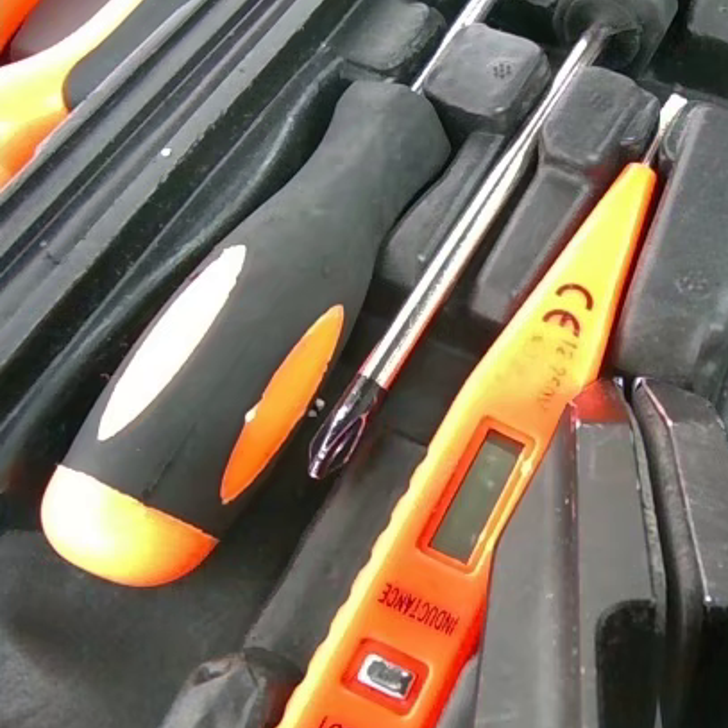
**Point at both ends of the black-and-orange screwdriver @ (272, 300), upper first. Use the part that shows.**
(442, 61) and (85, 569)

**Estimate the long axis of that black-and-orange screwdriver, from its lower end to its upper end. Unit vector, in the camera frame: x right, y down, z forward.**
(0.48, -0.82, 0.31)

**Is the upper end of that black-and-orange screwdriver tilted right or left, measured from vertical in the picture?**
Right

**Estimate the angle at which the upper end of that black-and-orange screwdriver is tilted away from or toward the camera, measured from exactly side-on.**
22 degrees away from the camera

